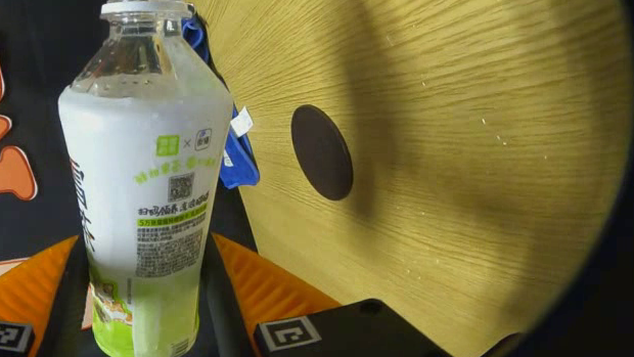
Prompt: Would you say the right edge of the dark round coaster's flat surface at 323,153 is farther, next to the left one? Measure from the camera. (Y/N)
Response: N

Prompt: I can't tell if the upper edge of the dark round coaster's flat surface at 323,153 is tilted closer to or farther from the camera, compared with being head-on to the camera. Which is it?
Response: Closer to the camera.

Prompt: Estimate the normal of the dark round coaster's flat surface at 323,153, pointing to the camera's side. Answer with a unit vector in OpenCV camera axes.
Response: [-0.81, 0.37, -0.46]

